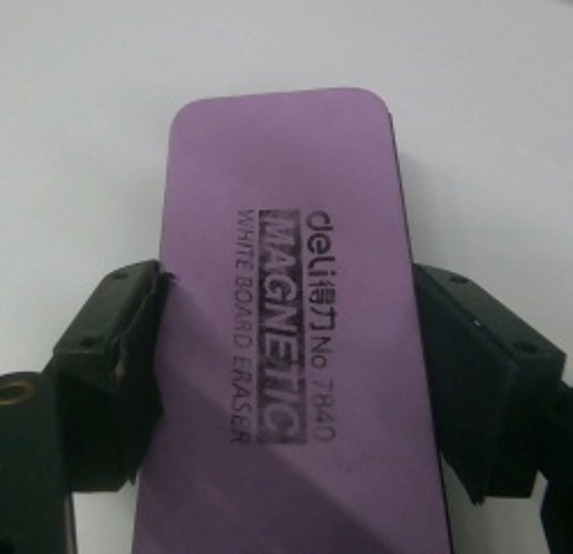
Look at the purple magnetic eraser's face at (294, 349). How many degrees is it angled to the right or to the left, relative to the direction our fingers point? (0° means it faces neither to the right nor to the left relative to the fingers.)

9° left

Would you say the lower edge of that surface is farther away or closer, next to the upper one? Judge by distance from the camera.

closer

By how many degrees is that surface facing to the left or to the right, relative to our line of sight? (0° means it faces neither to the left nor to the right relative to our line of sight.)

0°

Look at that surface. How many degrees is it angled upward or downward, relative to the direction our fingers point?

40° up

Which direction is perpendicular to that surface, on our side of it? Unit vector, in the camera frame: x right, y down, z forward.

[-0.02, -0.38, -0.93]

